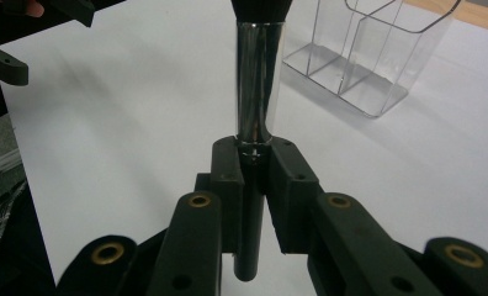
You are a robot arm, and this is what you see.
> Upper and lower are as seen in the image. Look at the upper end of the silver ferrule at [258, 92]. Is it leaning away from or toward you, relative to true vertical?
Away.
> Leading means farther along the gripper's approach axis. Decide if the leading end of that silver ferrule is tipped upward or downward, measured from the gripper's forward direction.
Down.
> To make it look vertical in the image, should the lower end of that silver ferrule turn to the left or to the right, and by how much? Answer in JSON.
{"turn": "right", "degrees": 4}
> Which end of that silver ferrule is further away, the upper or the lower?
Lower.
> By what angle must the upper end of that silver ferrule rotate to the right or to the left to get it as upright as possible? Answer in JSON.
{"turn": "left", "degrees": 4}
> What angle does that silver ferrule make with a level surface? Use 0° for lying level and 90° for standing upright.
70°.
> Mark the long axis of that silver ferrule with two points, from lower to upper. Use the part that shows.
[254, 157] and [262, 22]
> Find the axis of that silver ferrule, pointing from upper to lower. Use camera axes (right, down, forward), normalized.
x=-0.03, y=0.83, z=0.55
